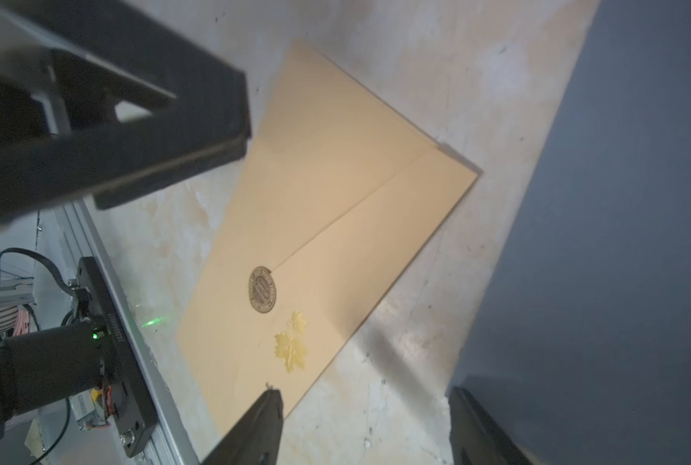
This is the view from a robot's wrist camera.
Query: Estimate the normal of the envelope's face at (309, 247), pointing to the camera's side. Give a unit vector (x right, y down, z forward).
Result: x=-0.58, y=0.03, z=-0.82
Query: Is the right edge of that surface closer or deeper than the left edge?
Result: Closer.
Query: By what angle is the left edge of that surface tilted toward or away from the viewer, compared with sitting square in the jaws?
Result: Away from the viewer by 30°.
